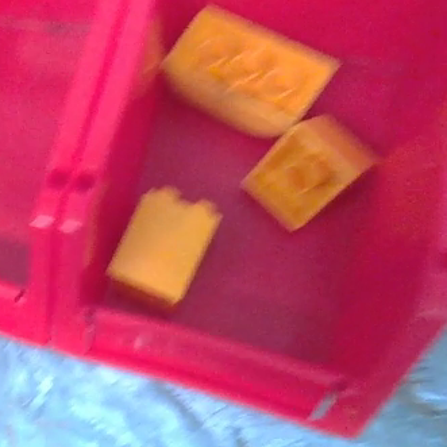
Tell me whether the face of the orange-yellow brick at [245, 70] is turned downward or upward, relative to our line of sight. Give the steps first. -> Normal (right, down, forward): x=0.03, y=-0.18, z=-0.98
Result: Up.
